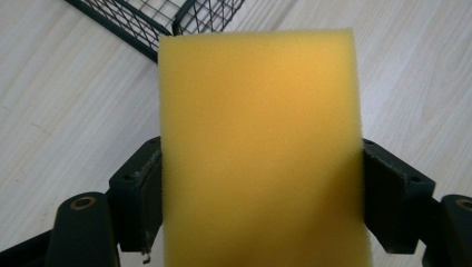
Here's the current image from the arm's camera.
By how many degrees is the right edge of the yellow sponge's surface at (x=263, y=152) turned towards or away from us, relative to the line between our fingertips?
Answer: away by 1 degree
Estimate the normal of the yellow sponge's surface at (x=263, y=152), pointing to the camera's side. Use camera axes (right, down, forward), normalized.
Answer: x=0.02, y=0.00, z=-1.00
